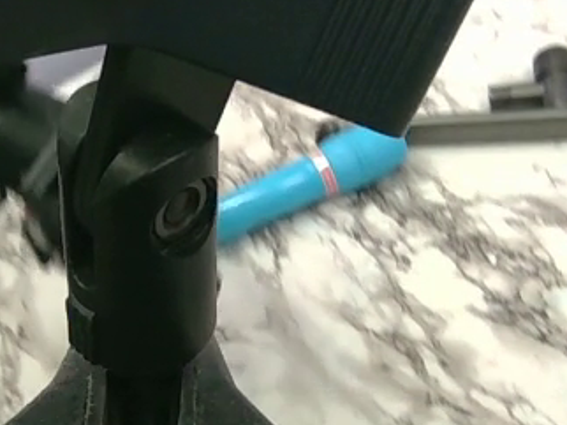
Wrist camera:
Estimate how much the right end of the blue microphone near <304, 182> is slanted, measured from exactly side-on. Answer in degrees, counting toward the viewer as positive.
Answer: -10
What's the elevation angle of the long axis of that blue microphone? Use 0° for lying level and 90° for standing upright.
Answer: 4 degrees
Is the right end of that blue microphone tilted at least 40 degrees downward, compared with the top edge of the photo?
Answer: nope
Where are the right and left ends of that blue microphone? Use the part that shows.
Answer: <403, 136> and <210, 226>
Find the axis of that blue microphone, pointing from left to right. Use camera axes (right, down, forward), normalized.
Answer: x=0.90, y=-0.42, z=0.12
